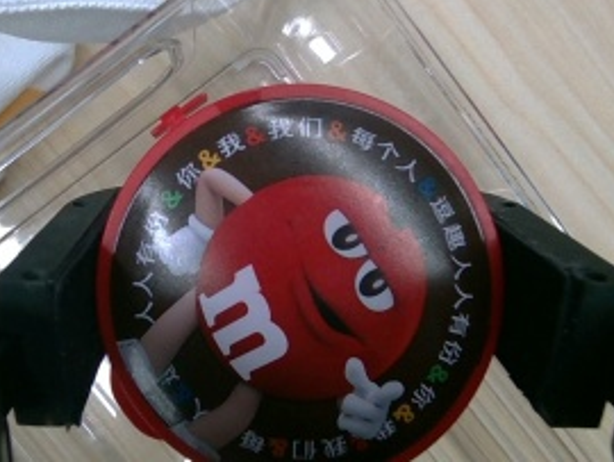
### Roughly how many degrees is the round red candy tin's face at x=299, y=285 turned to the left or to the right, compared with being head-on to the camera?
5 degrees right.

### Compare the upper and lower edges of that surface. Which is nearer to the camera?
Upper.

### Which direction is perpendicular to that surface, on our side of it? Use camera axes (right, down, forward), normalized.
x=0.11, y=0.12, z=-0.99

